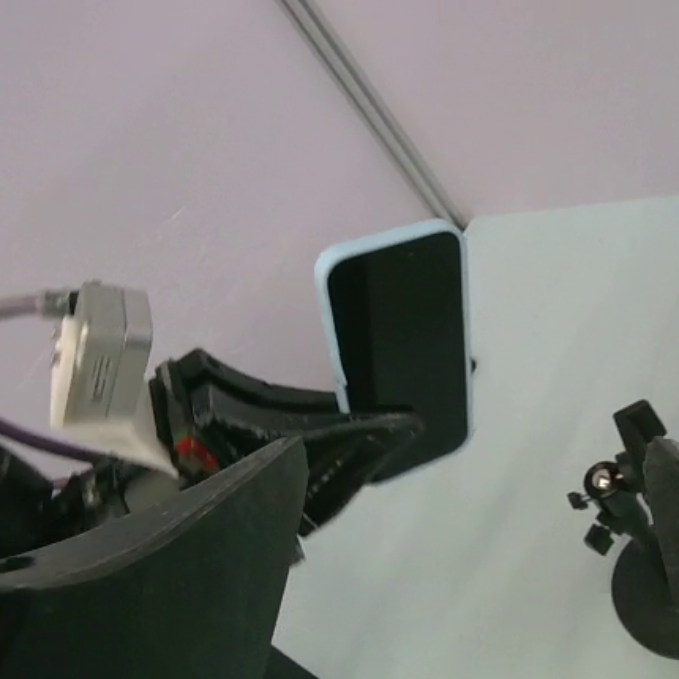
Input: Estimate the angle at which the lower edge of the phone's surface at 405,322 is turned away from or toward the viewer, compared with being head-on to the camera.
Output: 30° away
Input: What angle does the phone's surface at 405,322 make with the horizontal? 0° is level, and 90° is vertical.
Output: 81°
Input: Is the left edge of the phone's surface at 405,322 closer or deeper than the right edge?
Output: closer
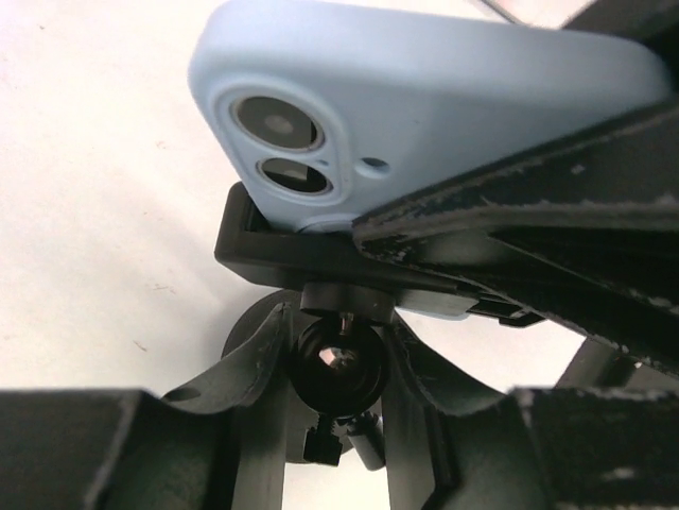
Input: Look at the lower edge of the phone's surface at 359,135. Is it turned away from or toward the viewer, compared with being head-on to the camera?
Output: away
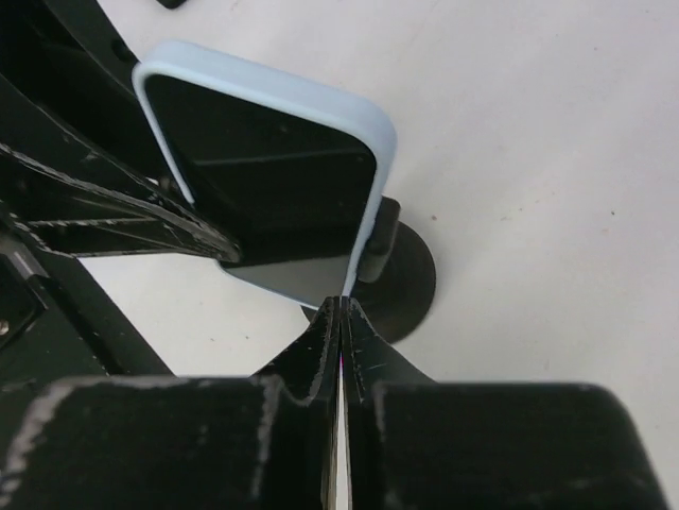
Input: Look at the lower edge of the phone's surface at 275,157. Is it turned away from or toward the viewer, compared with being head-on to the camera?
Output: away
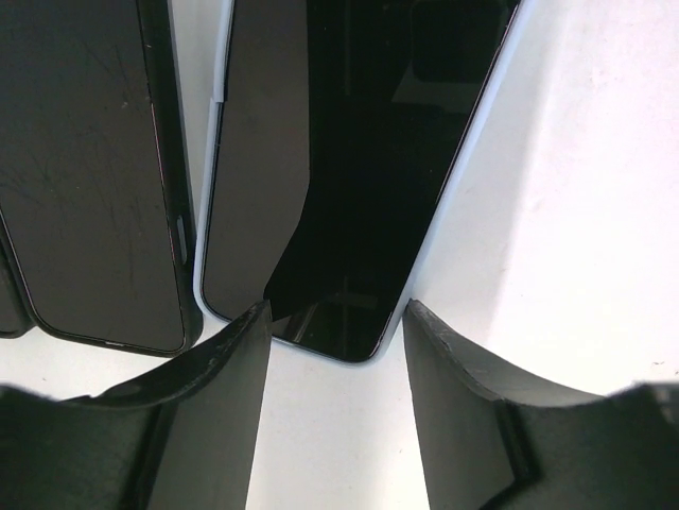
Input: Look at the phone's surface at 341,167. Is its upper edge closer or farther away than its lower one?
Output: closer
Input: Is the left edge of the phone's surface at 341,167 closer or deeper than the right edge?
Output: deeper
